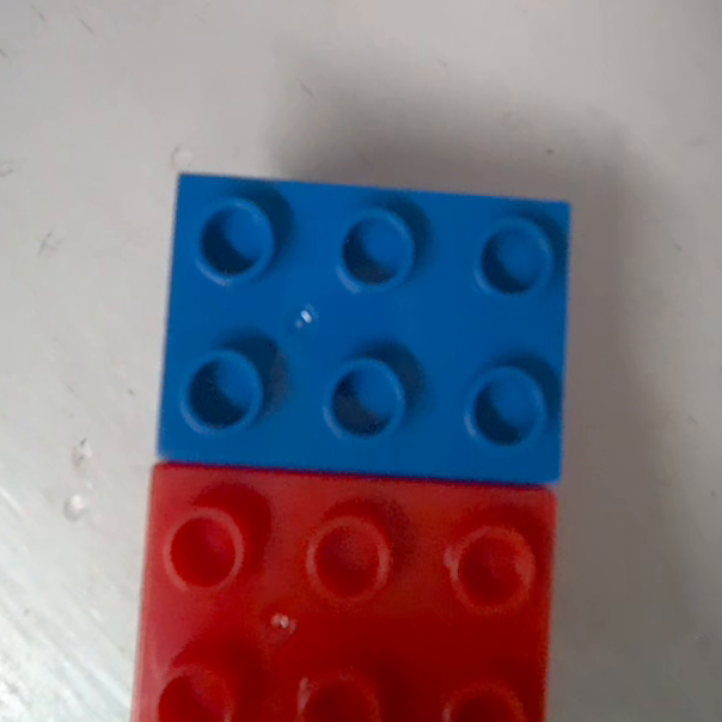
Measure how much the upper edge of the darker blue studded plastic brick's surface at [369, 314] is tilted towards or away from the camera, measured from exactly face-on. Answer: 4° away.
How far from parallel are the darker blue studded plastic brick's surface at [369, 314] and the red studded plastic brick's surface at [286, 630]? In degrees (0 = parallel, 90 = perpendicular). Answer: 1°.
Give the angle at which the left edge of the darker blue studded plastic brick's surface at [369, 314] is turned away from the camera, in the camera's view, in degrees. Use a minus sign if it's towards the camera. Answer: -1
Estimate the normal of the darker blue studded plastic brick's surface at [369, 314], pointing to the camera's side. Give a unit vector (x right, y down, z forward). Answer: (0.01, -0.02, -1.00)
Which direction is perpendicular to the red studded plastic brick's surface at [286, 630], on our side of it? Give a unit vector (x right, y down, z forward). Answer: (-0.01, -0.02, -1.00)
